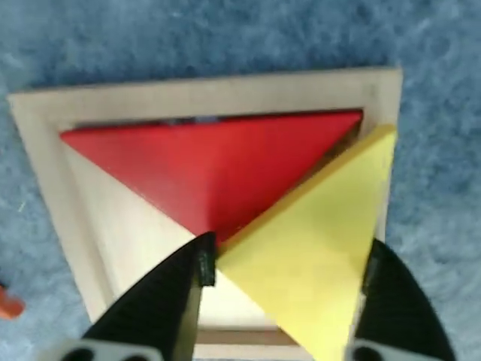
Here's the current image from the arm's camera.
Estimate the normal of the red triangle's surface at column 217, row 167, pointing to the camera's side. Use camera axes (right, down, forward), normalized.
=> x=-0.10, y=0.43, z=-0.90
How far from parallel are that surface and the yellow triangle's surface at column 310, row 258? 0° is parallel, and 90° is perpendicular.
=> 5 degrees
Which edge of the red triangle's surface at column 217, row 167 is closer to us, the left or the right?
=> Right
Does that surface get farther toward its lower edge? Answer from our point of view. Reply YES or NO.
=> YES
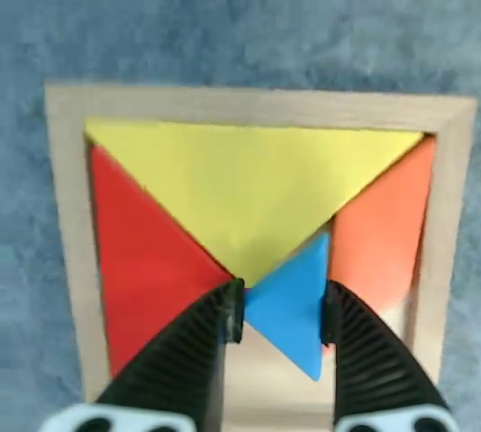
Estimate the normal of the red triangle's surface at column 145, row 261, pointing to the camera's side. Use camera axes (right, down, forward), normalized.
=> x=-0.21, y=0.25, z=-0.94
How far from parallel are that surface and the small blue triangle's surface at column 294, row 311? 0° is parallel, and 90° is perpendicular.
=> 2 degrees
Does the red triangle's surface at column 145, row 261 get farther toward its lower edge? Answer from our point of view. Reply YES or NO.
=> YES
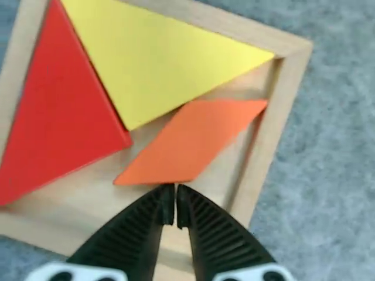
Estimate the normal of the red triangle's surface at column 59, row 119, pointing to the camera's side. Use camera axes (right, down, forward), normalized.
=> x=-0.05, y=0.09, z=-0.99
